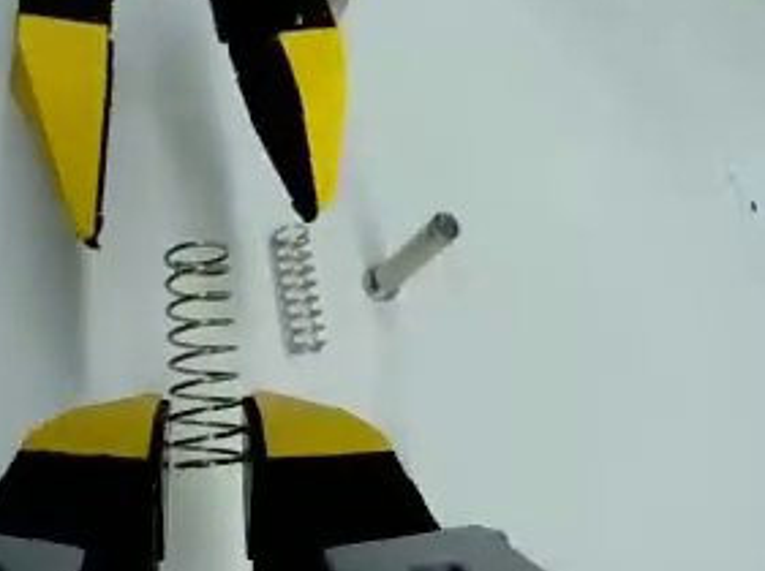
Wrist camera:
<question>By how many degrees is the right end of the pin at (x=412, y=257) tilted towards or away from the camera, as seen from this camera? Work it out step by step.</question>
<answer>Ends: right (x=455, y=218); left (x=368, y=294)
Axis, left to right (right, down, forward): (0.41, -0.34, -0.85)
Result: 55° towards</answer>
